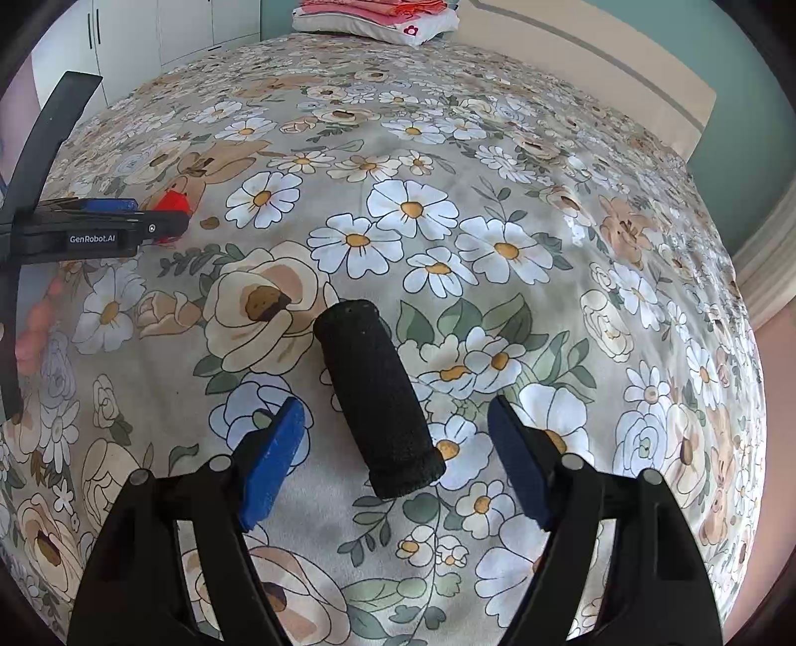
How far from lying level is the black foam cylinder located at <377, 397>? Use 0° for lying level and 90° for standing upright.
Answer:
9°
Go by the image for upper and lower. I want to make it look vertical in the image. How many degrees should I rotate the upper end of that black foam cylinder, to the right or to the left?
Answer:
Turn it 20° to the right
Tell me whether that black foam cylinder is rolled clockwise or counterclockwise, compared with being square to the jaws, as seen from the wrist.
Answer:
Counterclockwise
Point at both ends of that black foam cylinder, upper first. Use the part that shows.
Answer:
<343, 301> and <414, 491>
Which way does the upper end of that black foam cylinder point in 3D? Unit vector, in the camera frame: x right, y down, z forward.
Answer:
(-0.35, -0.89, 0.28)
